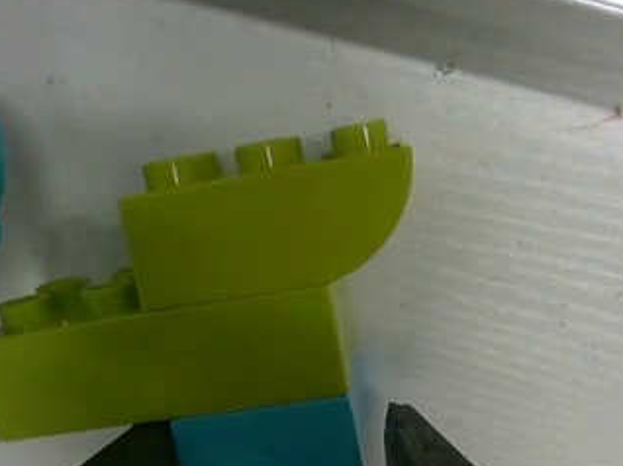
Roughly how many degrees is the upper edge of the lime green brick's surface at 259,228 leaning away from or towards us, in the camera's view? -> 8 deg towards us.
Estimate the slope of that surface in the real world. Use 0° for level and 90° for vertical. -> 0 deg.
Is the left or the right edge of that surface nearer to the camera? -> The right edge.
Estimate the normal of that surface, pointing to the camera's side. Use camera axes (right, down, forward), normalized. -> x=-0.09, y=0.14, z=-0.99
